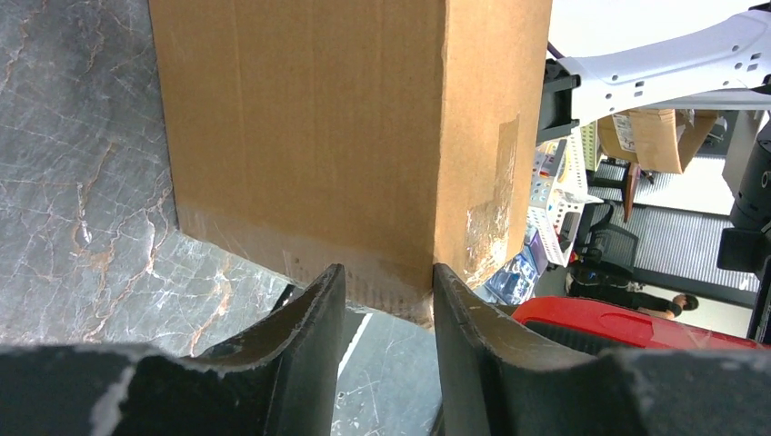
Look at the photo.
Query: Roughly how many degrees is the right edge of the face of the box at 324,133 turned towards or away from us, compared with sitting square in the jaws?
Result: Towards by 36 degrees.
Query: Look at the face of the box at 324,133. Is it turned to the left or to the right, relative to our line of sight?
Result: Left.
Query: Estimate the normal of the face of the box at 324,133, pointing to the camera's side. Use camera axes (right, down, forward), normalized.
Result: [-0.59, 0.21, -0.78]
